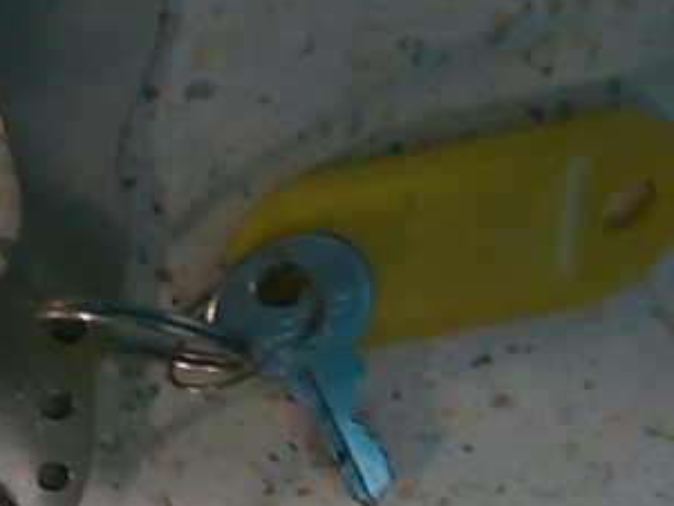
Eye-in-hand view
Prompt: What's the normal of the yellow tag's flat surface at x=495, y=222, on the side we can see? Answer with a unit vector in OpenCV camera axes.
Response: x=0.39, y=0.29, z=-0.87

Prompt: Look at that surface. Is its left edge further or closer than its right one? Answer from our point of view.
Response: Closer

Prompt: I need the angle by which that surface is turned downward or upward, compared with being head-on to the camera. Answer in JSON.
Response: {"direction": "down", "degrees": 18}

